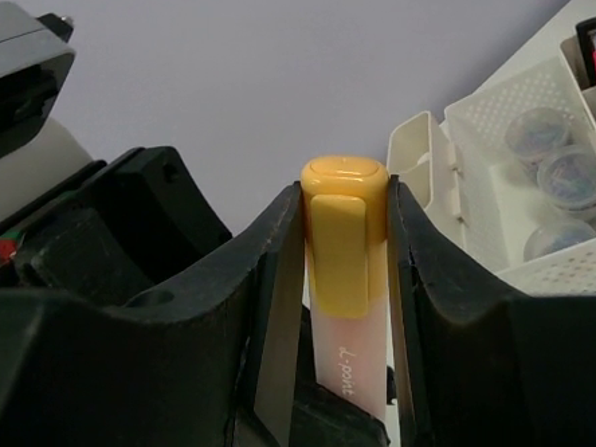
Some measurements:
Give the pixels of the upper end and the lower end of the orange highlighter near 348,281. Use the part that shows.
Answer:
345,156 and 351,423
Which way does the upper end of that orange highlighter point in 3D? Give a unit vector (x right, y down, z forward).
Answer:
(-0.07, -0.77, -0.63)
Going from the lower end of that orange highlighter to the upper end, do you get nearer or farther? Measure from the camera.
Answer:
nearer
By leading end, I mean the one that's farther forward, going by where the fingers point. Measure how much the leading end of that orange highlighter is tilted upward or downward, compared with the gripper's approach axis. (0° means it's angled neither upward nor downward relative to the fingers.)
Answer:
69° upward
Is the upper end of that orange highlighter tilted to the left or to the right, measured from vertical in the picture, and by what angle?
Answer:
1° to the left
